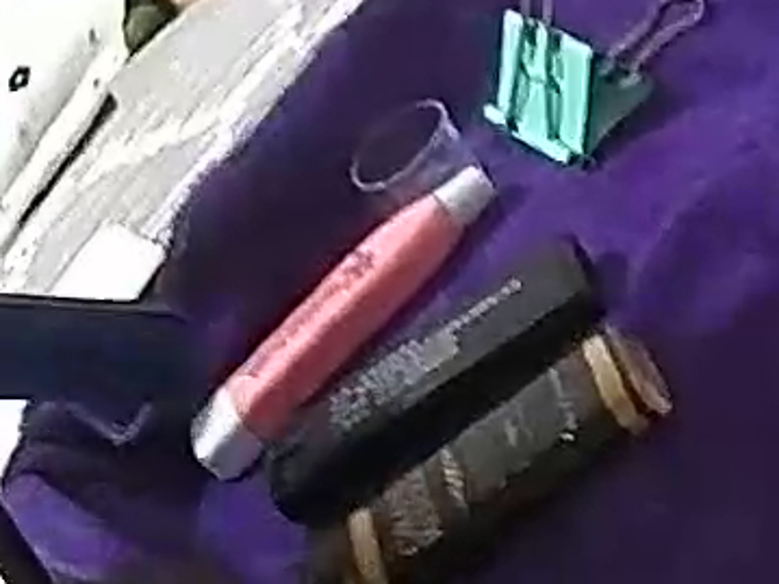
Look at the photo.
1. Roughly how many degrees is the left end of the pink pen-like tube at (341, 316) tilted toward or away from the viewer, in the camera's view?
3° away from the viewer.
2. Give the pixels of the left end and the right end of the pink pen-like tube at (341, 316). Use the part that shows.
(202, 462) and (489, 177)
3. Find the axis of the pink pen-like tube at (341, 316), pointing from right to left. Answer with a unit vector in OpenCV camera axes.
[-0.75, 0.66, 0.01]
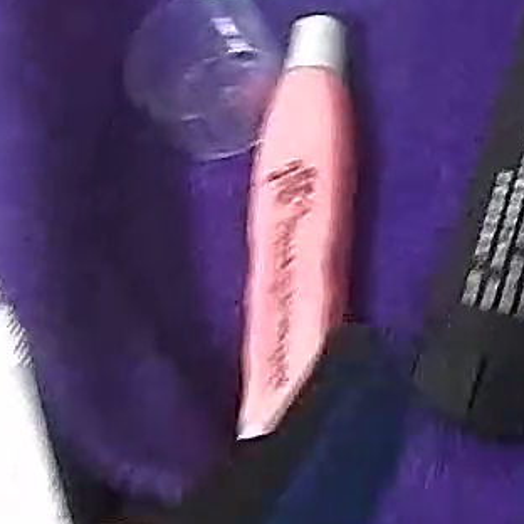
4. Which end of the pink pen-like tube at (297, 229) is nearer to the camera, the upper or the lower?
The lower end.
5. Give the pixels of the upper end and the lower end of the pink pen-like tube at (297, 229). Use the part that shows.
(328, 17) and (278, 442)
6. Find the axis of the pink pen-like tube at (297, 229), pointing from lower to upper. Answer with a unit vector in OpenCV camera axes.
[0.13, -0.95, 0.28]
